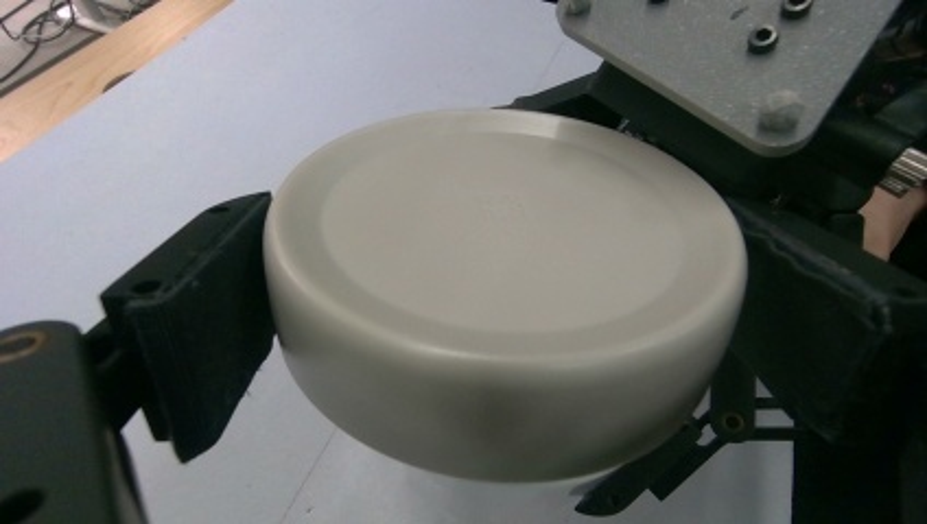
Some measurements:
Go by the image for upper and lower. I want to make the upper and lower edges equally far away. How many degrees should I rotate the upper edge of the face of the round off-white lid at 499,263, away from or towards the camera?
turn it 43 degrees towards the camera

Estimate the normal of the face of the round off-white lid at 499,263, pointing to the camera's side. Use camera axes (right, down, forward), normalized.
[0.01, -0.68, -0.73]

